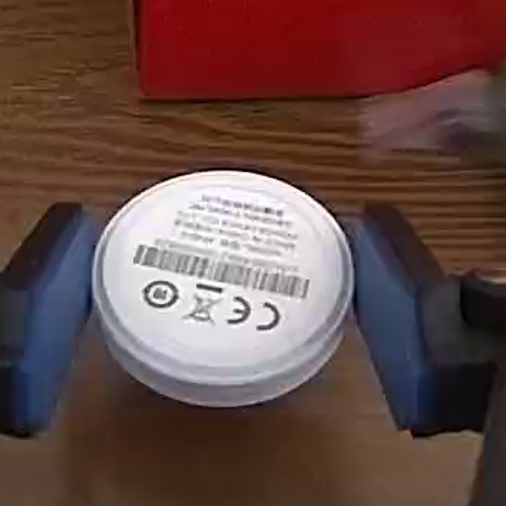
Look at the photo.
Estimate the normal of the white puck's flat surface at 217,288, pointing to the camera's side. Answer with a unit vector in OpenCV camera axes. (0.02, -0.50, -0.87)
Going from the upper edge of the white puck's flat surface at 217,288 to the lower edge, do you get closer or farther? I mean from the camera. closer
